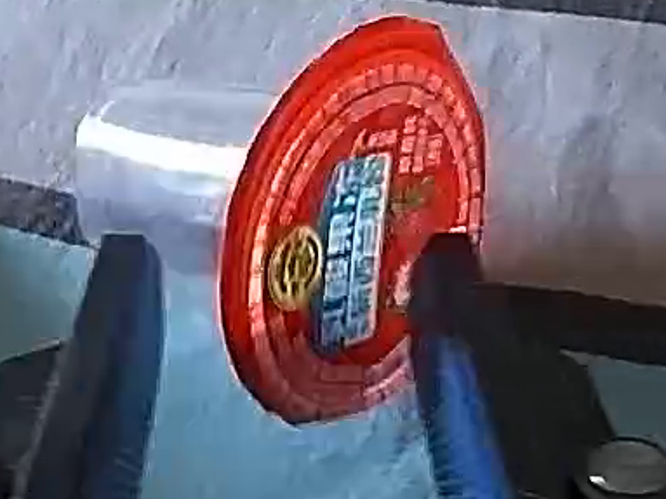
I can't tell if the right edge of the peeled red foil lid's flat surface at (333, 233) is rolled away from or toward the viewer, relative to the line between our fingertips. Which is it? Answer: away
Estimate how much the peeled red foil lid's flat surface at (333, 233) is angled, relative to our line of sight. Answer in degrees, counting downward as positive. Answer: 12
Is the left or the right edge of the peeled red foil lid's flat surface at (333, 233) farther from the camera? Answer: the right edge
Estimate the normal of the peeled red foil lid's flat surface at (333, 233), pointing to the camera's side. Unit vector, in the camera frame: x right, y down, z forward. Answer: x=0.67, y=0.17, z=-0.72
